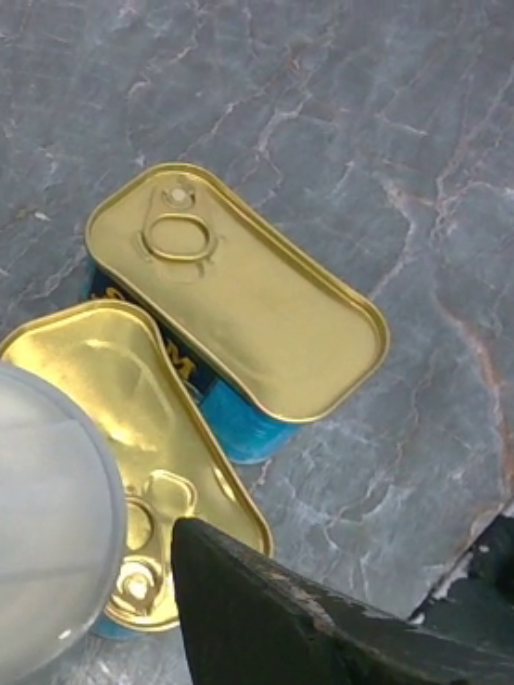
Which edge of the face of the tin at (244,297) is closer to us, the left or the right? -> left
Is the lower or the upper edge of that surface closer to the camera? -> lower
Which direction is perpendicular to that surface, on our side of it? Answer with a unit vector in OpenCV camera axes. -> x=0.32, y=-0.48, z=-0.82
